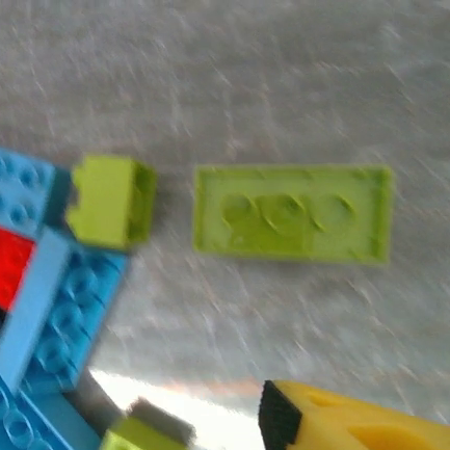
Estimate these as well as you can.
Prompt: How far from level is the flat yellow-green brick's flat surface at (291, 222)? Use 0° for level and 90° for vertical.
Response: 1 degree

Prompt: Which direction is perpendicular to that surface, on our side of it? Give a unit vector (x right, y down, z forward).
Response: [-0.10, 0.01, -0.99]

